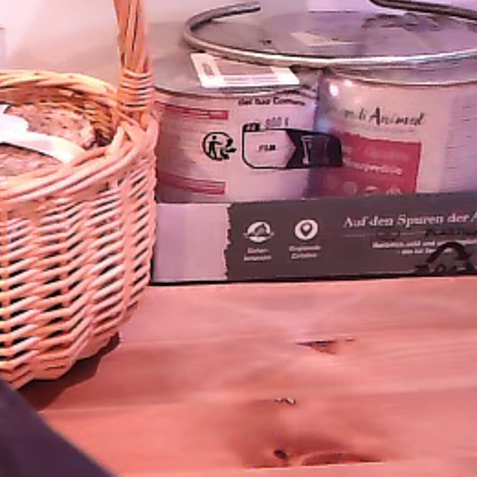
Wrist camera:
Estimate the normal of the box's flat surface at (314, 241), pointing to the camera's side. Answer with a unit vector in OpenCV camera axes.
(0.25, 0.39, -0.88)
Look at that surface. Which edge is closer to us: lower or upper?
The upper edge
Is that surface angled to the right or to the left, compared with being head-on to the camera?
To the right
